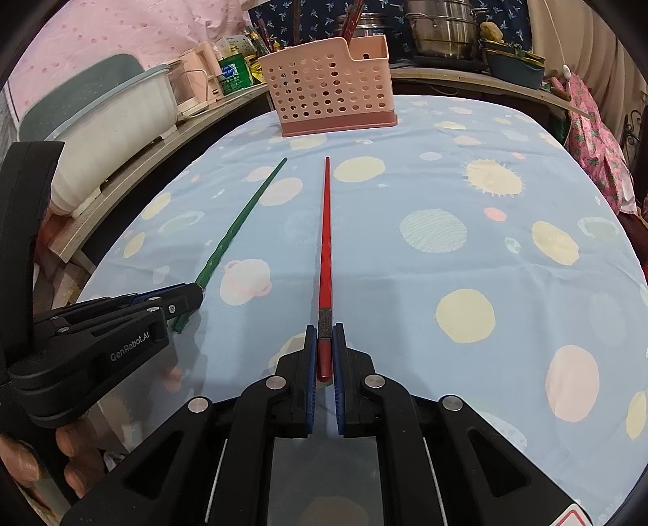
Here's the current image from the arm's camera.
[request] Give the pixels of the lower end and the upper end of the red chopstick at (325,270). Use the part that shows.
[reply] (324,383) and (327,157)
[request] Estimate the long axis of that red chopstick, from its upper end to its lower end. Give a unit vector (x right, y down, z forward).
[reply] [-0.02, 0.72, -0.70]
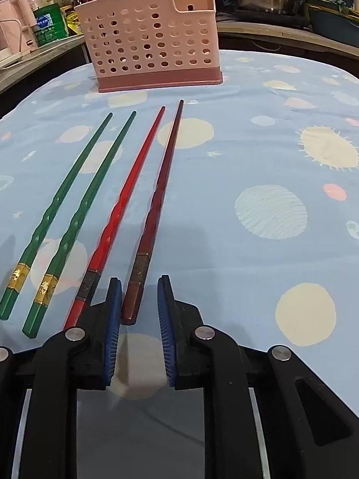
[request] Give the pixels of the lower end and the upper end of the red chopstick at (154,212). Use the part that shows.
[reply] (125,324) and (181,100)
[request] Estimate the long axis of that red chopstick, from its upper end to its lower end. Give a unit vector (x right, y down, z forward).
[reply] [-0.13, 0.81, -0.57]
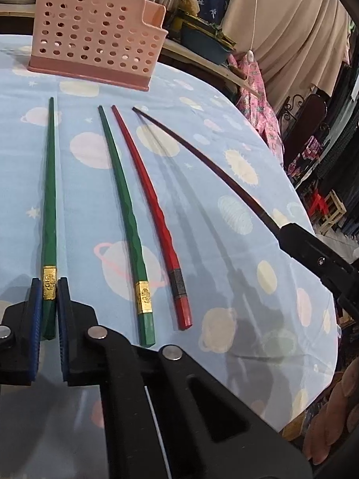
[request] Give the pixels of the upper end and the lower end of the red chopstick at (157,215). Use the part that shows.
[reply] (112,105) and (186,329)
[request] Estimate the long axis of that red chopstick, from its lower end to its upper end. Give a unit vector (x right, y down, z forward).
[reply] [-0.30, -0.87, 0.40]
